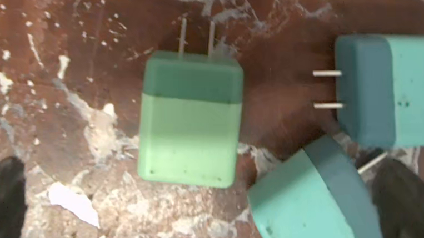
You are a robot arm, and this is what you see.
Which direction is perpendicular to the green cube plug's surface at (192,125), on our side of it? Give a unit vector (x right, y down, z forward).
(0.04, 0.30, -0.95)
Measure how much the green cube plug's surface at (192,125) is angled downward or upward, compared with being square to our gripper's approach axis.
up by 31°
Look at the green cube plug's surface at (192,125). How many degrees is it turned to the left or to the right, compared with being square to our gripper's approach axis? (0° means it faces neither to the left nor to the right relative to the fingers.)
left by 1°
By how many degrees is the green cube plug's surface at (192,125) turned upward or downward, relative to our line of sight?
down by 18°
